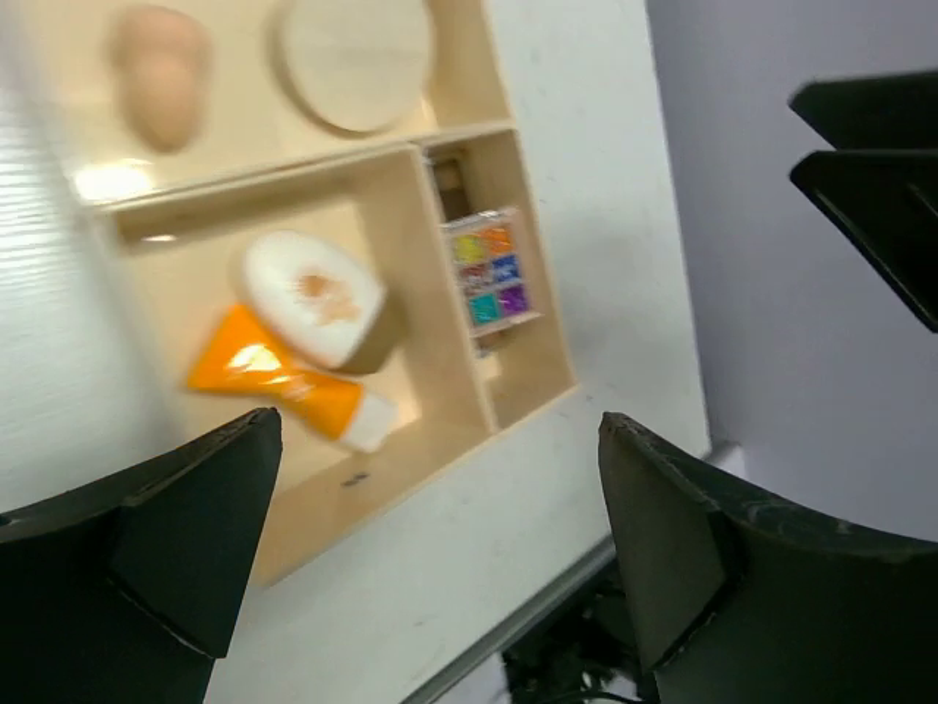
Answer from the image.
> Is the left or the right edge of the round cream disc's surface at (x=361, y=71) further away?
right
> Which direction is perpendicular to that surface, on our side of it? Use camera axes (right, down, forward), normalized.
(0.62, 0.43, -0.66)
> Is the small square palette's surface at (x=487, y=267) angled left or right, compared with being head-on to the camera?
right
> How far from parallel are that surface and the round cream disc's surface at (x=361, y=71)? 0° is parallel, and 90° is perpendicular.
30°
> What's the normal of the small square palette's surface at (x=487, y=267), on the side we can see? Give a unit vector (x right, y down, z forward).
(0.31, 0.13, -0.94)
